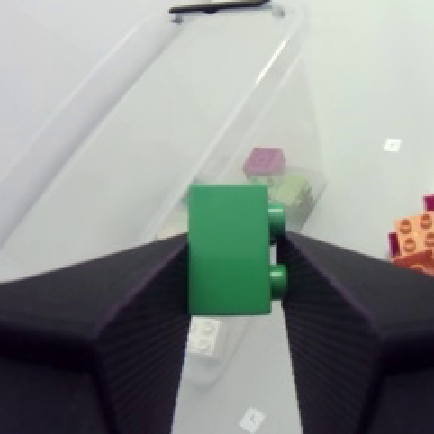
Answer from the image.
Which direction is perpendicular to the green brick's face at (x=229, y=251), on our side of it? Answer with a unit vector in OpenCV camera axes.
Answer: x=-0.05, y=-0.14, z=-0.99
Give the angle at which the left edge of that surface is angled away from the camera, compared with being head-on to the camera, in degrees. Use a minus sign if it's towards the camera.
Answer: 1
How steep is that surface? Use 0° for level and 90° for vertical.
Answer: 34°
